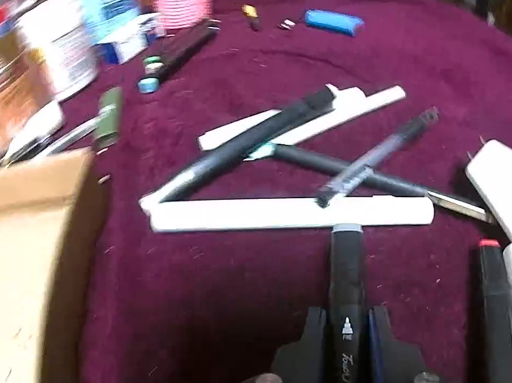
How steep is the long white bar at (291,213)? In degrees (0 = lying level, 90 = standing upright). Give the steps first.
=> Ends: left (150,218); right (433,210)
Axis, right to left (right, down, forward): [-0.99, 0.03, 0.14]
Up: [-0.11, -0.69, -0.71]
Result: 1°.
